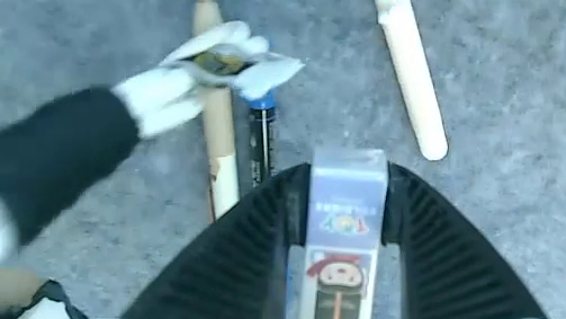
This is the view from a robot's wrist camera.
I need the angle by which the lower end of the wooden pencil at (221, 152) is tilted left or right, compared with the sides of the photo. 5° right
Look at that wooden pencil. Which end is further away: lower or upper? Lower
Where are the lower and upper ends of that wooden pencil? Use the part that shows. (226, 217) and (215, 89)
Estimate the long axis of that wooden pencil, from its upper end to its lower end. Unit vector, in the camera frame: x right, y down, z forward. x=0.04, y=0.84, z=0.54
